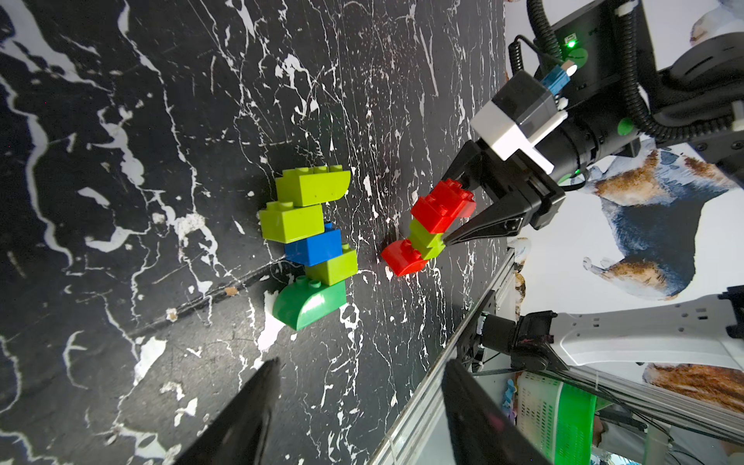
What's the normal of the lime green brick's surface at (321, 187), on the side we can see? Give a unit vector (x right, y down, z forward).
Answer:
[0.76, 0.12, -0.64]
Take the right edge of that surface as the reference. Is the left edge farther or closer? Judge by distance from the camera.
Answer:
Closer
